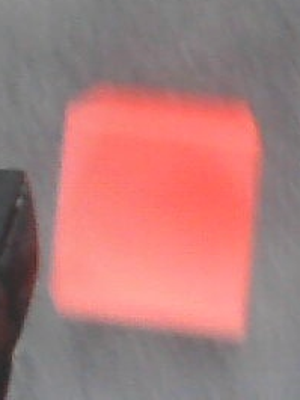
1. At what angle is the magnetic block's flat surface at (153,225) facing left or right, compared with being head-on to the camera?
Left by 8 degrees.
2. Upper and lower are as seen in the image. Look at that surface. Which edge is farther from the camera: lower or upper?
The lower edge.
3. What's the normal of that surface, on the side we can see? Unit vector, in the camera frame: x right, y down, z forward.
[-0.13, 0.21, -0.97]
